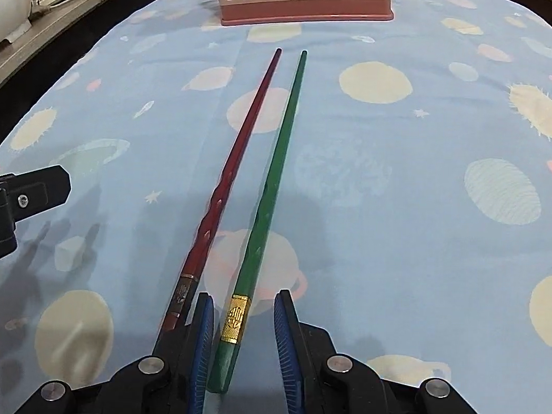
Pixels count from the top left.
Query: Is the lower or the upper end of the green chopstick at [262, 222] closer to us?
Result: The lower end.
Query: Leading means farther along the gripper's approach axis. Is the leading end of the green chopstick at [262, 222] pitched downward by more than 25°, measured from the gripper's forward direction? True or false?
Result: False.
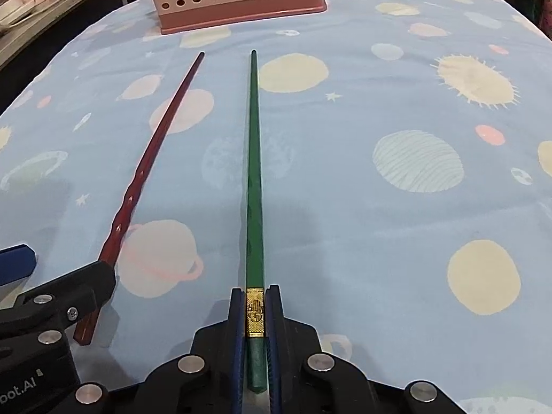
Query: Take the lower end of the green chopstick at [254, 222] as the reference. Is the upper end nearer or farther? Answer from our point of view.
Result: Farther.
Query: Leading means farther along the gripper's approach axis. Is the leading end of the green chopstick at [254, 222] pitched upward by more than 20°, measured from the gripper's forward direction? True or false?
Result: True.
